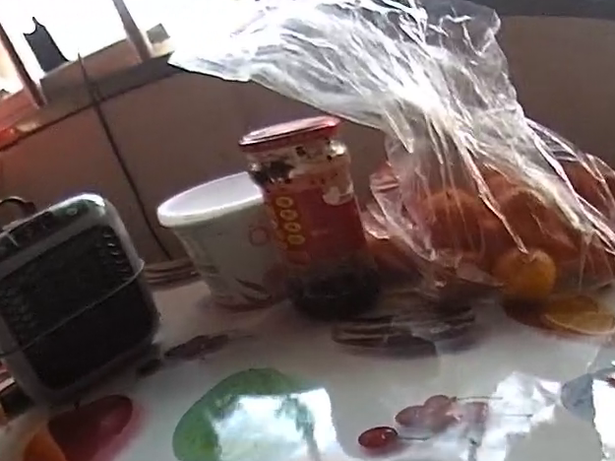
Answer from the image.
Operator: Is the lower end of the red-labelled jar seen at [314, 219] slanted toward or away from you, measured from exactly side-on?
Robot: away from me
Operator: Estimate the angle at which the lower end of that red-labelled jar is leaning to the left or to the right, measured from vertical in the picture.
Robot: to the right by 14 degrees
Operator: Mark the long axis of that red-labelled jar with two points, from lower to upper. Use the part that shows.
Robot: [337, 318] and [287, 122]
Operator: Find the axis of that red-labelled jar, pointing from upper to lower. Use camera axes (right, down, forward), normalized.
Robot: x=0.21, y=0.93, z=0.30
